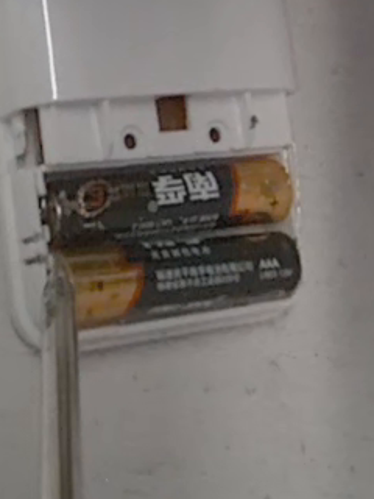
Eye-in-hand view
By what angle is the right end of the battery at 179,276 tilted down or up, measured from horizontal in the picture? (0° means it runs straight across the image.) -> Up by 9°
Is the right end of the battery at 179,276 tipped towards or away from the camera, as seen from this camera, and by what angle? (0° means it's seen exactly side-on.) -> Away by 29°
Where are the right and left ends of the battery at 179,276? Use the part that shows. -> 299,257 and 62,295
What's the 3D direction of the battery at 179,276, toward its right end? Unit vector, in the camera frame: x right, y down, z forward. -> x=0.86, y=-0.13, z=0.50
